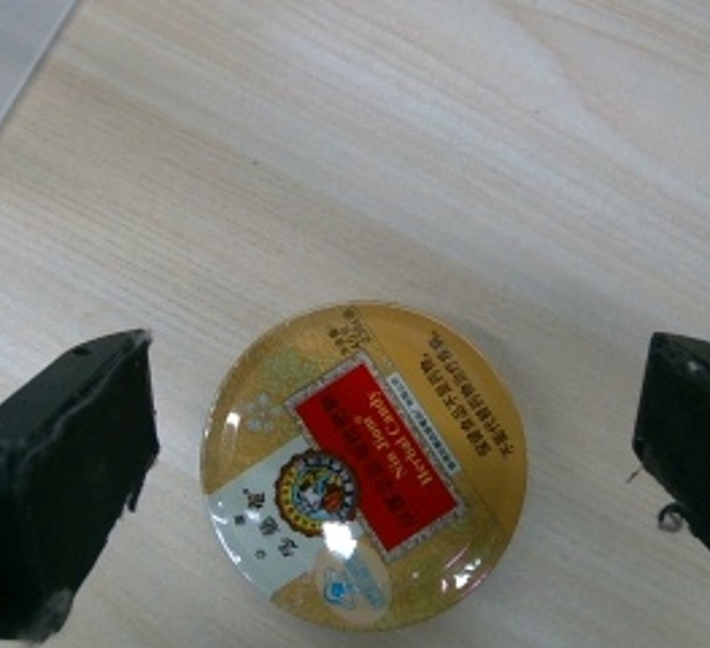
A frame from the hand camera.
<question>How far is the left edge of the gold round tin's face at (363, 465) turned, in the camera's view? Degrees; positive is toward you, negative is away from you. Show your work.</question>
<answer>Normal (right, down, forward): [-0.02, -0.09, -1.00]
Result: 0</answer>
